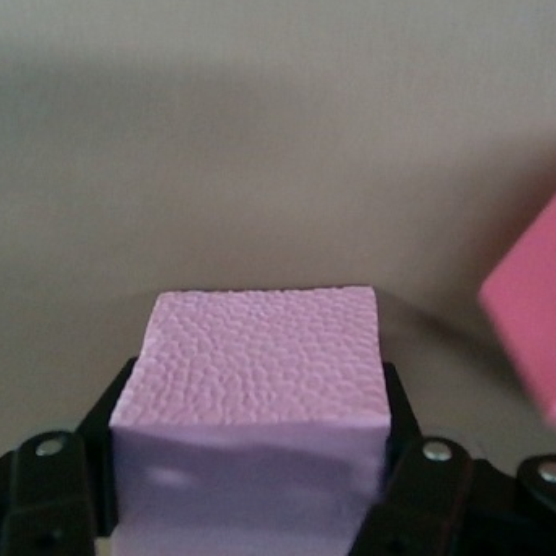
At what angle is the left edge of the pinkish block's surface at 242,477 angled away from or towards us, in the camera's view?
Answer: 5 degrees away
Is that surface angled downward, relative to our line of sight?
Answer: yep
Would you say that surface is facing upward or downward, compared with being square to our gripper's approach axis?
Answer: down
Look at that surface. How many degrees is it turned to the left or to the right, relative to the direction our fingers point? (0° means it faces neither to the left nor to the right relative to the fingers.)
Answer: 1 degree right
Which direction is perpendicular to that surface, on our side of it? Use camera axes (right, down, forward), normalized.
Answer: x=-0.02, y=0.43, z=-0.90
